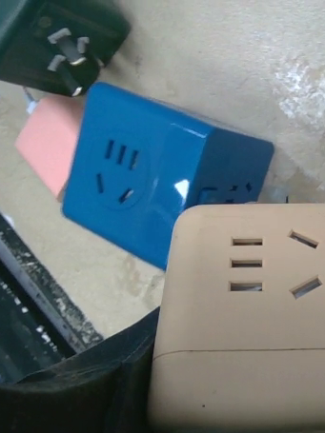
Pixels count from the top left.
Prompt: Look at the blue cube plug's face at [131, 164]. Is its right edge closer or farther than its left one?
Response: Closer

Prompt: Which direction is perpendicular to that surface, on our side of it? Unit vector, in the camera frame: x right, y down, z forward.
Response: x=-0.62, y=0.06, z=-0.78

